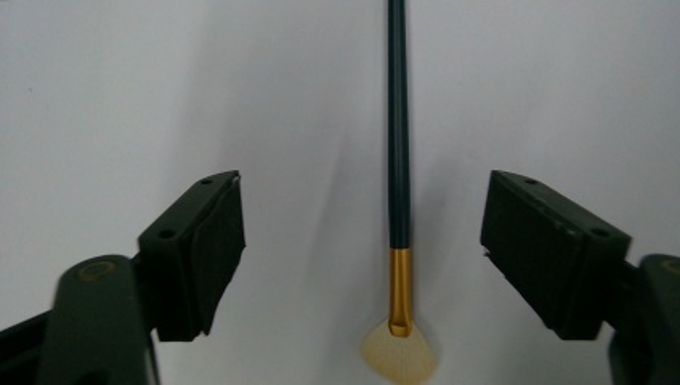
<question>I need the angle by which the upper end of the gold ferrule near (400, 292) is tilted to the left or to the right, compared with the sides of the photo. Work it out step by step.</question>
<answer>Ends: upper (400, 249); lower (401, 337)
Result: 1 degree to the left</answer>
